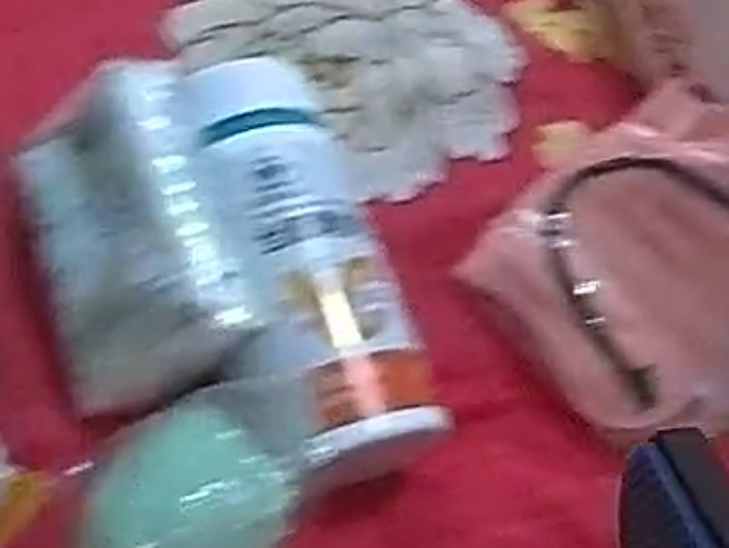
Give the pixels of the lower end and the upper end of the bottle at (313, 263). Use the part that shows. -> (394, 470) and (233, 56)
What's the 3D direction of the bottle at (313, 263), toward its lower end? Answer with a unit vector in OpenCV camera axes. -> x=0.36, y=0.88, z=-0.33
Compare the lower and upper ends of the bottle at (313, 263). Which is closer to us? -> the lower end
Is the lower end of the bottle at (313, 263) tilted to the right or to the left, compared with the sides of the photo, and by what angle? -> 21 deg to the right
